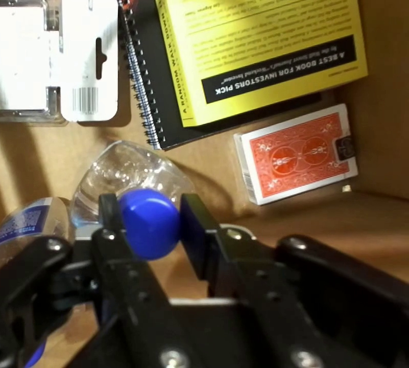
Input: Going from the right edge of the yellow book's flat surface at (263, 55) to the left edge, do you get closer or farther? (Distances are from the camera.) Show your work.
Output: Normal (right, down, forward): x=0.30, y=0.14, z=-0.94
Result: Closer
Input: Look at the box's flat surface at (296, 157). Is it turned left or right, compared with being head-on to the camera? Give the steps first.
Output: Normal (right, down, forward): x=0.31, y=0.16, z=-0.94
Result: Right
